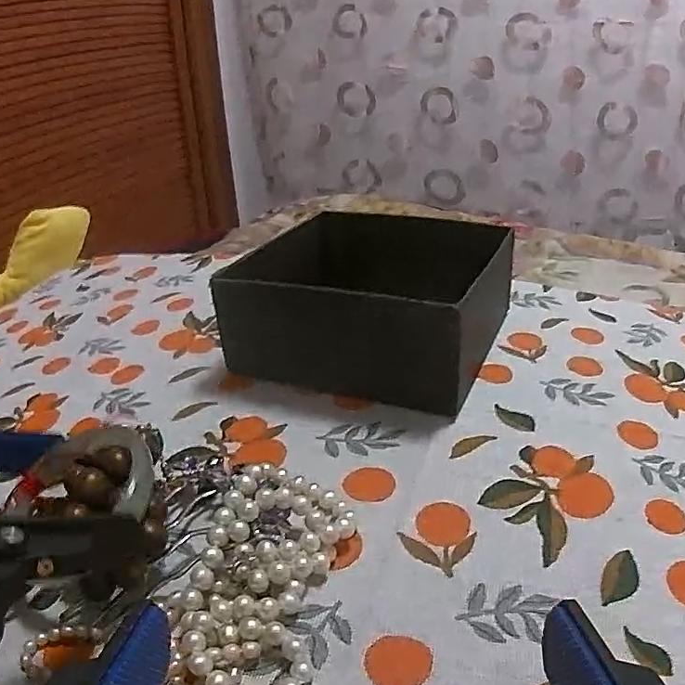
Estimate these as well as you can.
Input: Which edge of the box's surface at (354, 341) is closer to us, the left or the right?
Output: The right edge
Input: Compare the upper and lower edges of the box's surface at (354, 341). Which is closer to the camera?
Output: The upper edge
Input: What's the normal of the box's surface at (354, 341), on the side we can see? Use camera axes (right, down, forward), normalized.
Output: [-0.42, 0.46, -0.78]
